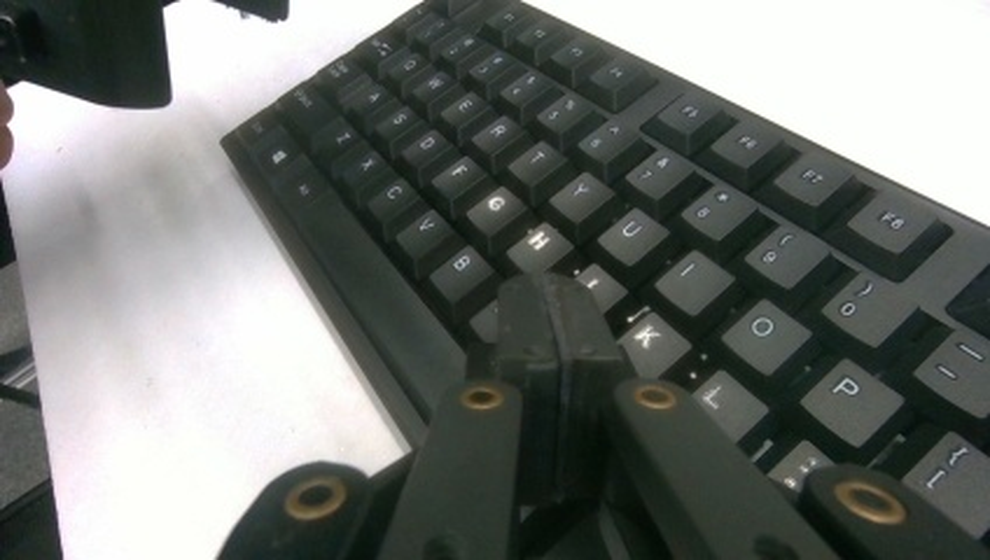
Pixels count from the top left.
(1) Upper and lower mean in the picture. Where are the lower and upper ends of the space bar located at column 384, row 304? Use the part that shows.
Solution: column 454, row 400 and column 311, row 204
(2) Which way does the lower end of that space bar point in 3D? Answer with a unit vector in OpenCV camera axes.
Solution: (0.58, 0.61, -0.54)
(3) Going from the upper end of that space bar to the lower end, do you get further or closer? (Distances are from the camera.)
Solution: closer
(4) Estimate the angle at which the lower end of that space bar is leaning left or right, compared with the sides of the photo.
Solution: 36° right
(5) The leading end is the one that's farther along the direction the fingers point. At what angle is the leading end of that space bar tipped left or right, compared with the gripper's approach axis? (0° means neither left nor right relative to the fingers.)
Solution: 39° left
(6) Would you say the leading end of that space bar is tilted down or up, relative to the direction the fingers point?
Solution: up
